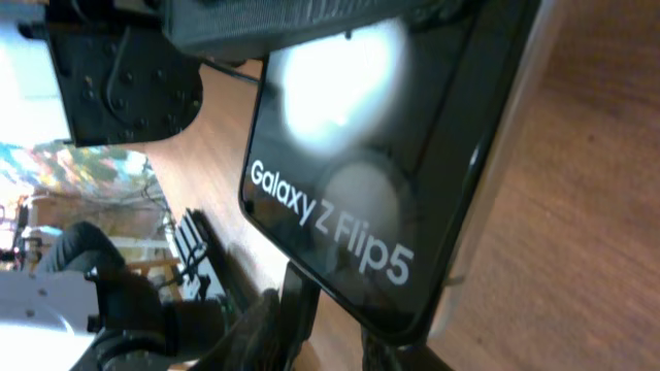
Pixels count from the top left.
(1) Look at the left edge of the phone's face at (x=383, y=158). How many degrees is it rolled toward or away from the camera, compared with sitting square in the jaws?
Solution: away by 44 deg
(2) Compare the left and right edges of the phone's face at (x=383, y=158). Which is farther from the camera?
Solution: left
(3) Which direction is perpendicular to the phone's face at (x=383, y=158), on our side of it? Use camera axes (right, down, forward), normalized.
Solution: x=-0.70, y=0.00, z=-0.72
